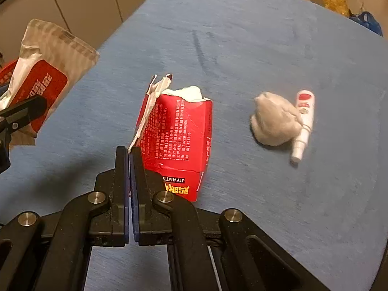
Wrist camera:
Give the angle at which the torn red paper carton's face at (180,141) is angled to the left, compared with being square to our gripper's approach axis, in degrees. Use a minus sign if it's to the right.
10

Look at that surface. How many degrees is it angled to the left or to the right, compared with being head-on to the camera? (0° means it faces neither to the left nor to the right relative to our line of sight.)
7 degrees to the right

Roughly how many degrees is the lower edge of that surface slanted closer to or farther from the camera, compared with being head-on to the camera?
3 degrees closer to the camera

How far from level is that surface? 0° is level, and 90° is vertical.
23 degrees

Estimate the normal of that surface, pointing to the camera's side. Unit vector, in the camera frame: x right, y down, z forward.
[0.18, -0.04, -0.98]

